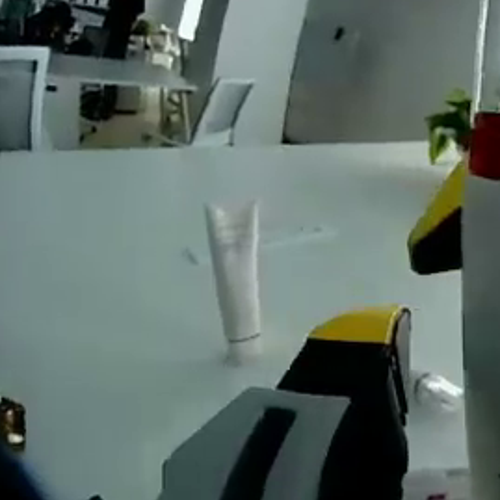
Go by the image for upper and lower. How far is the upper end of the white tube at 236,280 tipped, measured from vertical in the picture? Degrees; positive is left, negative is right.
5

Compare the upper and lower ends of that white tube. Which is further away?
the lower end

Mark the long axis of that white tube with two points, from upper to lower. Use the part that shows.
233,199 and 248,359

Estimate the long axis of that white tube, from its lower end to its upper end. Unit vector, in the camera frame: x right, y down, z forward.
x=0.01, y=-0.90, z=-0.45

